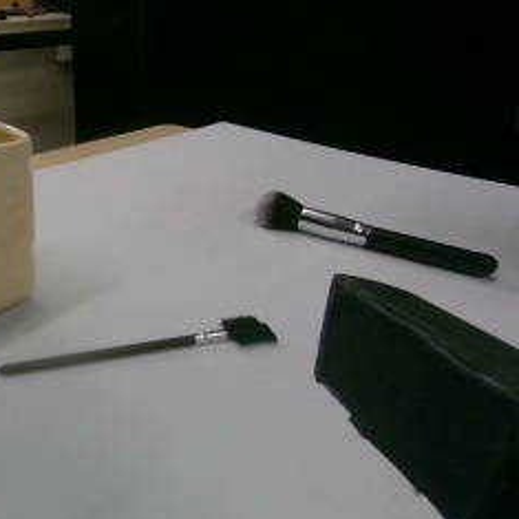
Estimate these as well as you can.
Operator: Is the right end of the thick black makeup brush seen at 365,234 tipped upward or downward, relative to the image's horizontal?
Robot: Downward
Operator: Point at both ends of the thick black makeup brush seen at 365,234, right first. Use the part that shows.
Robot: 496,271 and 261,203
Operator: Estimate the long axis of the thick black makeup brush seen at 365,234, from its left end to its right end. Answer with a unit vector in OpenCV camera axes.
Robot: [0.93, 0.35, -0.14]
